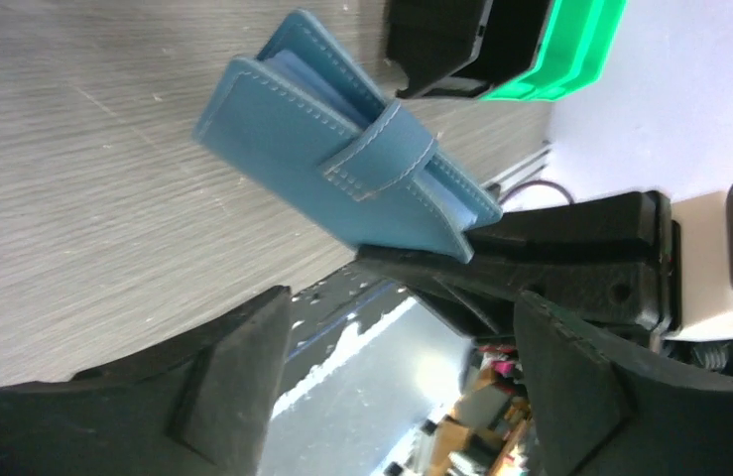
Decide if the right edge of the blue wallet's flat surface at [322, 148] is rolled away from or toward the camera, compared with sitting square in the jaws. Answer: toward
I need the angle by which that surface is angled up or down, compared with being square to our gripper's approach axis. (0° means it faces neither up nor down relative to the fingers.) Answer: 10 degrees down
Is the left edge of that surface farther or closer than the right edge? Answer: farther
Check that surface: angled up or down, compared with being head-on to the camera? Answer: down
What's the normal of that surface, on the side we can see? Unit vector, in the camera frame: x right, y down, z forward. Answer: [-0.30, 0.84, -0.46]
